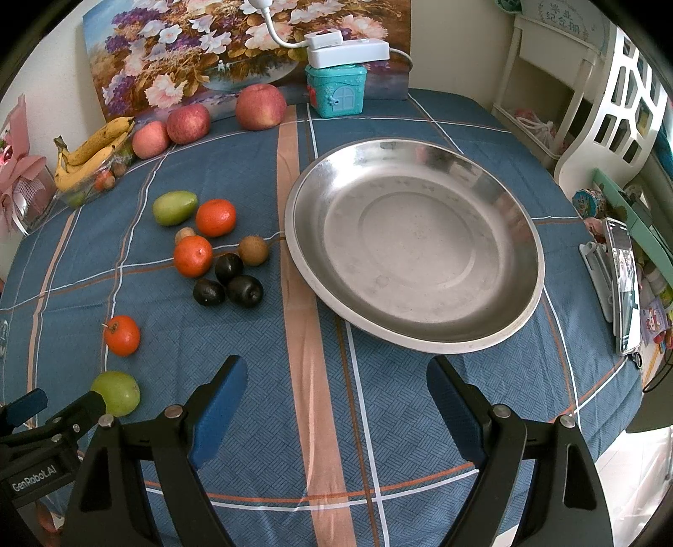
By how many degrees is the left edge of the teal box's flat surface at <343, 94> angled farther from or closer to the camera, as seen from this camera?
Closer by 22°.
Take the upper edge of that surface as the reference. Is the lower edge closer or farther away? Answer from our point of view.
Farther away.
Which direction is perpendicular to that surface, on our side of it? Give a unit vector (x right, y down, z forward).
[0.34, 0.82, -0.45]
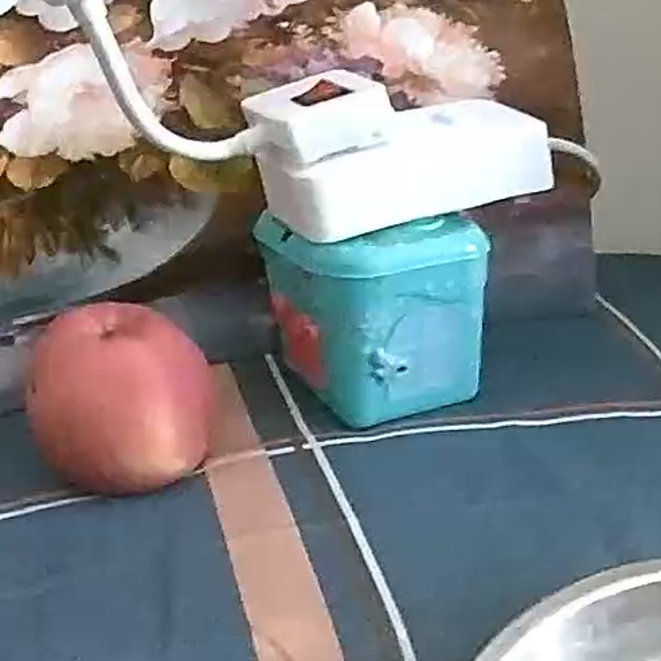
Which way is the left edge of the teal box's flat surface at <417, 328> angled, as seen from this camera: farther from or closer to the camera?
Closer.
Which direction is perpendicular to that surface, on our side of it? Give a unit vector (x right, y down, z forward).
[0.46, 0.44, -0.77]
